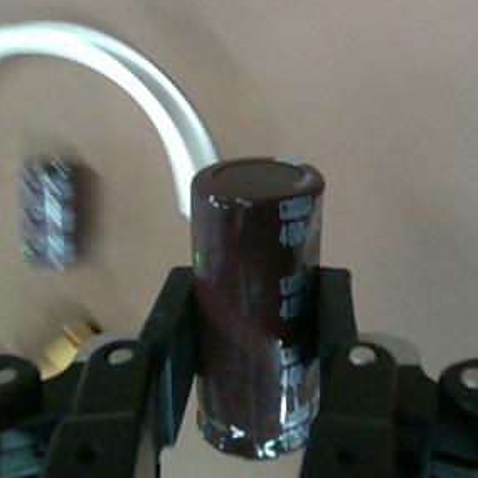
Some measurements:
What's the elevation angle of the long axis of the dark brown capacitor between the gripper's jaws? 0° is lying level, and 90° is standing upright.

4°

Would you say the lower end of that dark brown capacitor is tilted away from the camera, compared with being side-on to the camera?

yes

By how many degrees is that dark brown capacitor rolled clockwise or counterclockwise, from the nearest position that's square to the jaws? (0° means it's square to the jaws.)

2° clockwise

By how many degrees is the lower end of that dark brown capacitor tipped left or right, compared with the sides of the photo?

0°

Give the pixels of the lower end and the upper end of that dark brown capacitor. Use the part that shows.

(256, 458) and (256, 158)

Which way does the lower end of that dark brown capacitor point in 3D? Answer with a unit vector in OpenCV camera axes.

[0.01, 0.93, 0.37]

